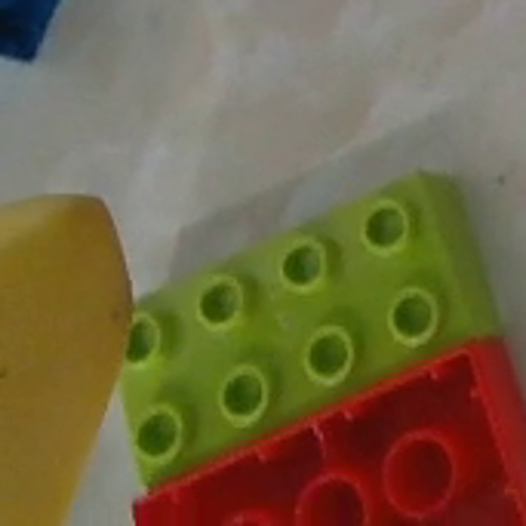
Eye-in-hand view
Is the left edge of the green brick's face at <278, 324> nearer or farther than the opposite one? farther
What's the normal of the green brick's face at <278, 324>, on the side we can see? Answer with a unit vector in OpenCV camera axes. x=-0.42, y=-0.02, z=-0.91
